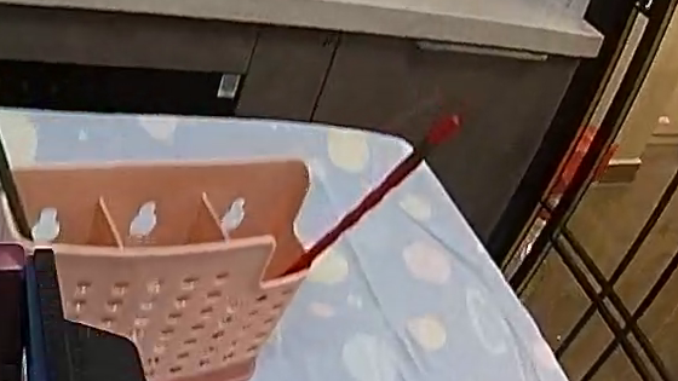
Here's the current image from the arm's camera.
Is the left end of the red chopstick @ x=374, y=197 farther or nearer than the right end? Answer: farther
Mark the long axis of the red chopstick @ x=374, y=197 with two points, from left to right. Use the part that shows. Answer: x=286, y=277 and x=458, y=114
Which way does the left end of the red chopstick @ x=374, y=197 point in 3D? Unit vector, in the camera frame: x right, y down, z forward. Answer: [-0.73, 0.66, 0.17]
